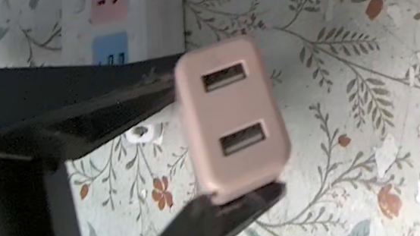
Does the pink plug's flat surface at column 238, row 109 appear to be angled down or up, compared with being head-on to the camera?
Up.

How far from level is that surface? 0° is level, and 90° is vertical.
52°.

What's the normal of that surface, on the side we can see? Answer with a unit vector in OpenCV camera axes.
[0.00, -0.22, -0.98]

